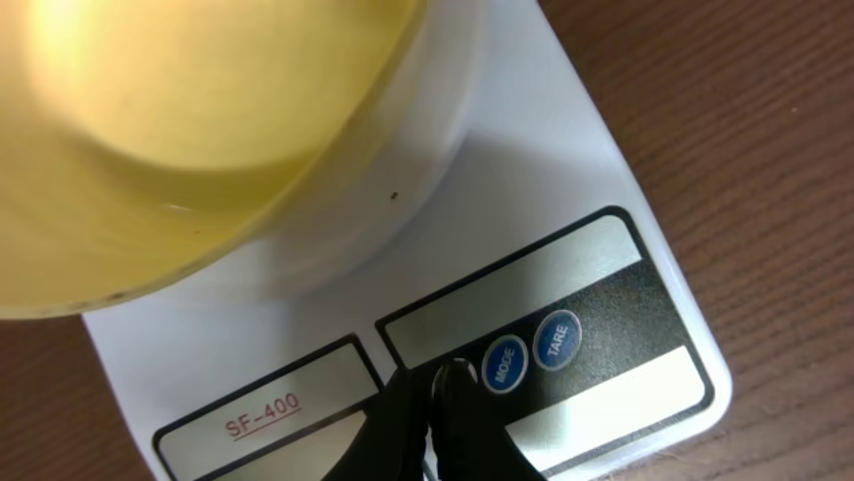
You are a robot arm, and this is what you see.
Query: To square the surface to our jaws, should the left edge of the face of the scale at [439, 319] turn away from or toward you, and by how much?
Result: turn it toward me by 6°
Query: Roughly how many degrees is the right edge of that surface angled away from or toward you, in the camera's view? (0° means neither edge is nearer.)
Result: toward by 5°
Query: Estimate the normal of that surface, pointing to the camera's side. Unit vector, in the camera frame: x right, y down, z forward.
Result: (-0.11, 0.06, -0.99)
